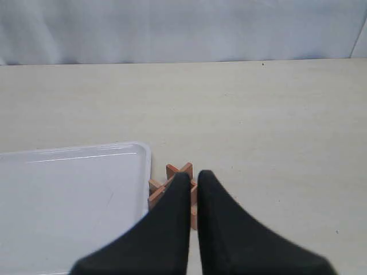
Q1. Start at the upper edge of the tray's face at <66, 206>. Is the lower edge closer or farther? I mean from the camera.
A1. Closer.

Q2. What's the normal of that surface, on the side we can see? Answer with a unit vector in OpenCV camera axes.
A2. (-0.05, -0.80, -0.60)

